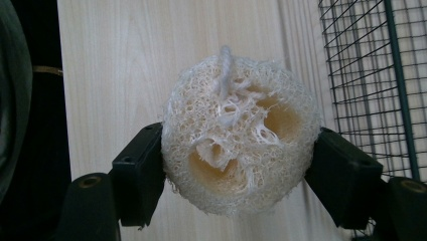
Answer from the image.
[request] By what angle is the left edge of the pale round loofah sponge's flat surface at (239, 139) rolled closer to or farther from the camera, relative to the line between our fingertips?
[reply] 4° closer
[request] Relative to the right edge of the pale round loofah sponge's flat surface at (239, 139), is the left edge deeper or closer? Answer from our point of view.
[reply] Closer
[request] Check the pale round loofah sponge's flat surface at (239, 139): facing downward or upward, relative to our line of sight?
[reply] Down
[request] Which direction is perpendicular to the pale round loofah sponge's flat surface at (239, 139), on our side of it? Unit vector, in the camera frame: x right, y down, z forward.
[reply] x=0.08, y=0.16, z=-0.98
